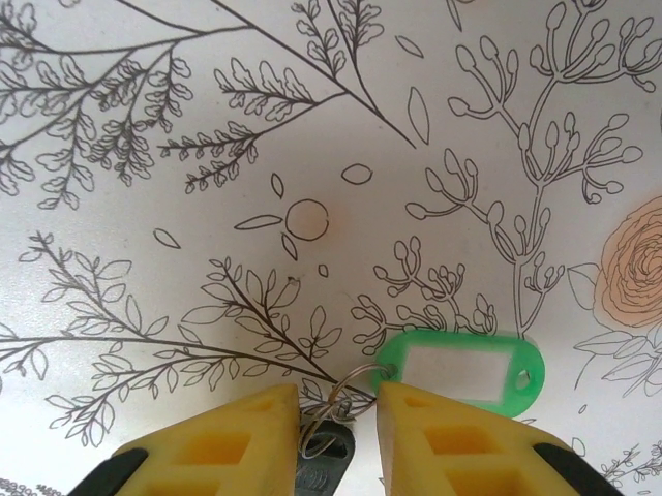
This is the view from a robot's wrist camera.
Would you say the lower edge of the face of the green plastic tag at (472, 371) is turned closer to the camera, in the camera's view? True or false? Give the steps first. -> Normal (right, down, forward): (0.21, 0.30, -0.93)
Result: false
